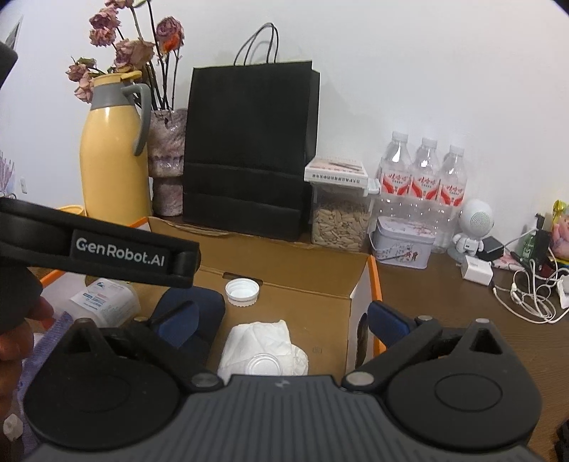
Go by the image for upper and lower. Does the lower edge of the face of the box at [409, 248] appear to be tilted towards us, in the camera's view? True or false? False.
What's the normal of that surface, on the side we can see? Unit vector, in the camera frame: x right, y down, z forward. (-0.16, 0.32, -0.93)
